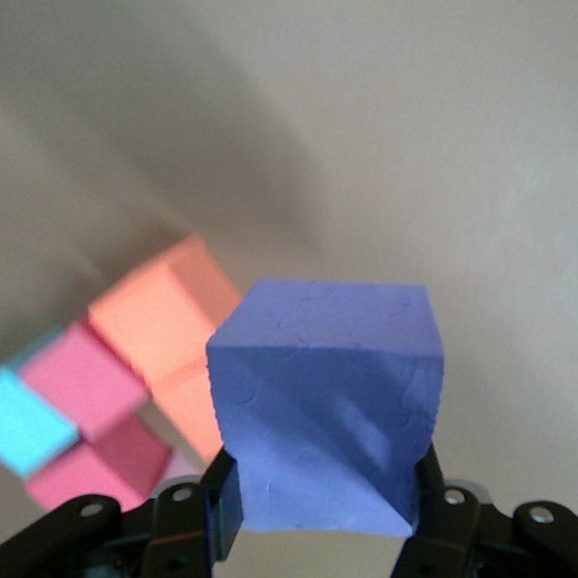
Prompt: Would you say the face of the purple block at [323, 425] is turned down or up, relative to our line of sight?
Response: Down

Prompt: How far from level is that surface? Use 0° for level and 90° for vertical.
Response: 4 degrees

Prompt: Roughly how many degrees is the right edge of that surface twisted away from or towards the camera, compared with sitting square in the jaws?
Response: Towards by 1 degree

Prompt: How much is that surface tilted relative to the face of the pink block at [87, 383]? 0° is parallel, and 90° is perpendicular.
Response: 3 degrees

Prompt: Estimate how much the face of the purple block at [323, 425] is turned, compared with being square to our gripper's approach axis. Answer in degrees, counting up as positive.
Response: -14

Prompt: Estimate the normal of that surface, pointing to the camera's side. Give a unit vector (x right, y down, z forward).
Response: [-0.16, 0.33, -0.93]

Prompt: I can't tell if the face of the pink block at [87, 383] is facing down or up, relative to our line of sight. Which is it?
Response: Down

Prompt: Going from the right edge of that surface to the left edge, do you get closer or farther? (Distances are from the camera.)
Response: Farther

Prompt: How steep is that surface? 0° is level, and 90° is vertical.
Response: 1 degree

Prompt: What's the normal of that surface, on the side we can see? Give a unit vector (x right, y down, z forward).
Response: [-0.13, 0.38, -0.92]

